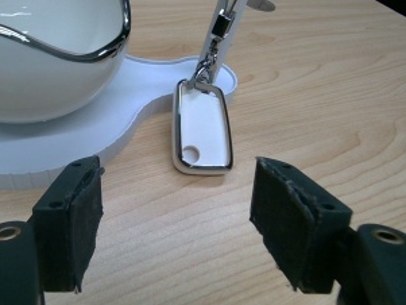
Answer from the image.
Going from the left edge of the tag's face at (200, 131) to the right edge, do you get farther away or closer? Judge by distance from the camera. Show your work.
Normal (right, down, forward): (0.26, -0.38, -0.89)
Result: Farther away.
